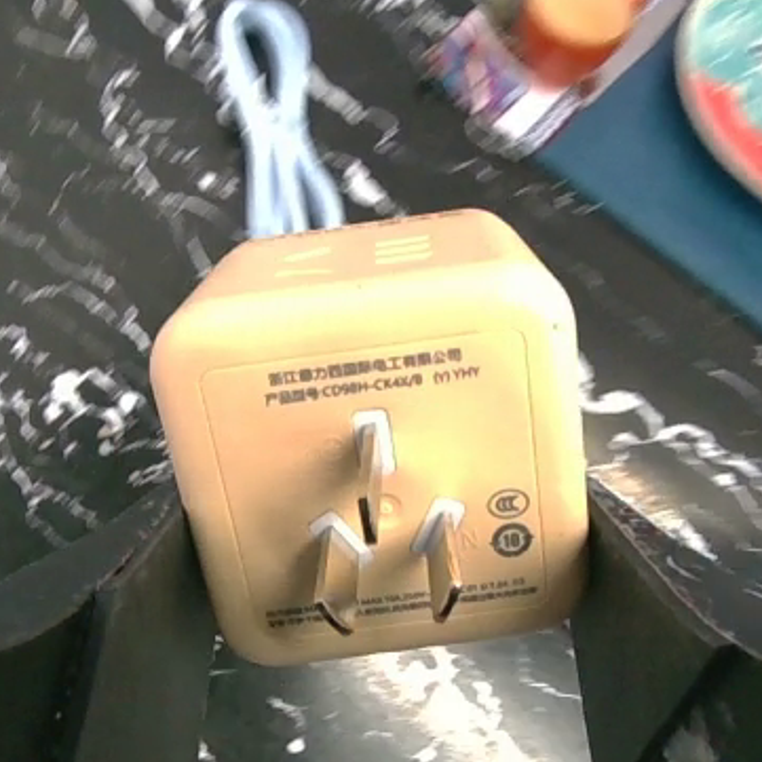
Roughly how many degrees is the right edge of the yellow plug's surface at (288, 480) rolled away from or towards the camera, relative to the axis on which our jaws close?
away by 1°
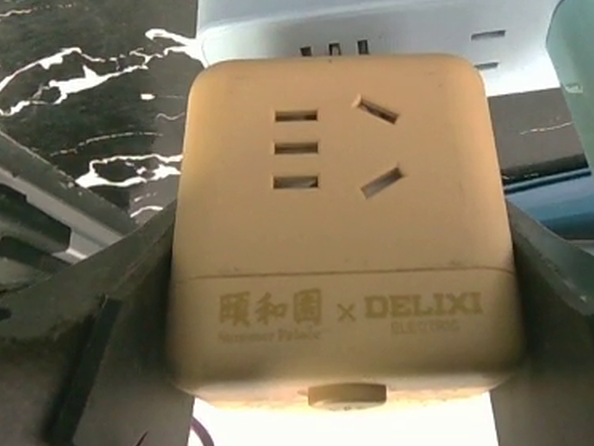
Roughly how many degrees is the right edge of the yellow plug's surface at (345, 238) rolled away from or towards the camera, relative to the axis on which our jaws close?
0°
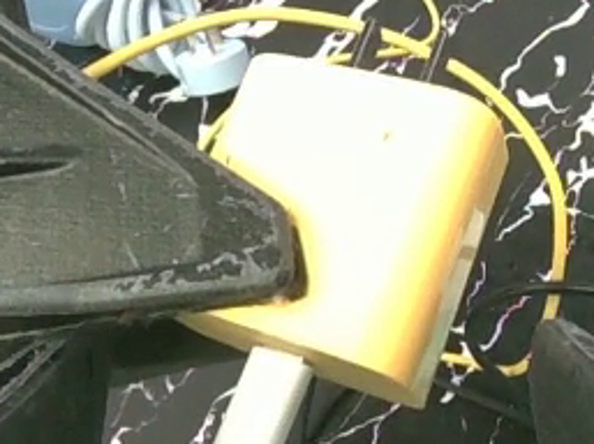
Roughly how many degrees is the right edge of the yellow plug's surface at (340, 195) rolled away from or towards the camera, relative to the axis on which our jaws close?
towards by 15°
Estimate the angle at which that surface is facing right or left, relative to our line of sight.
left by 16°
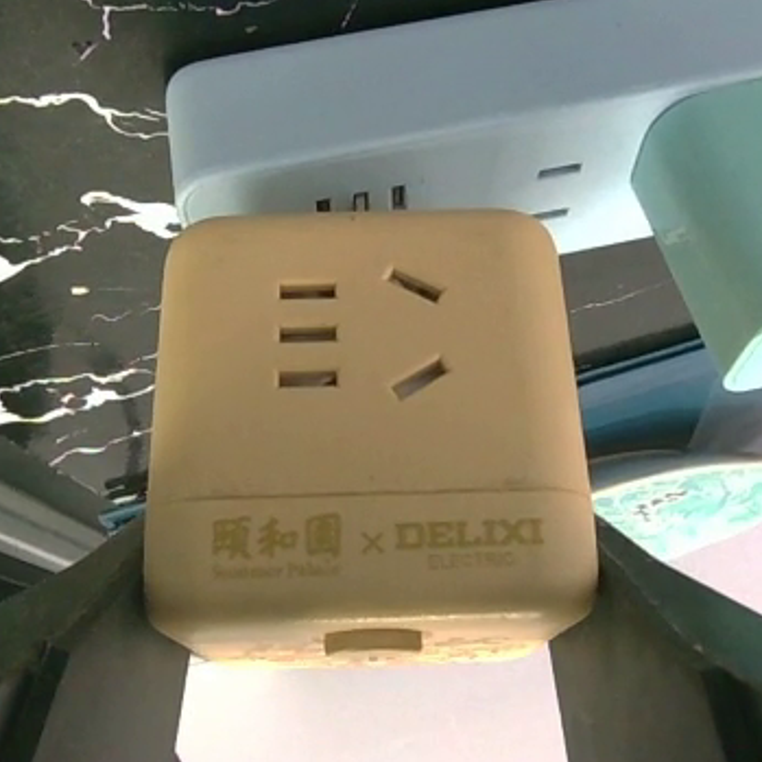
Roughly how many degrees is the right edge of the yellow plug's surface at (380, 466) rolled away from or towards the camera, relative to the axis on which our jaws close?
away by 1°
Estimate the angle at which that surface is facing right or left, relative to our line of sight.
right by 1°
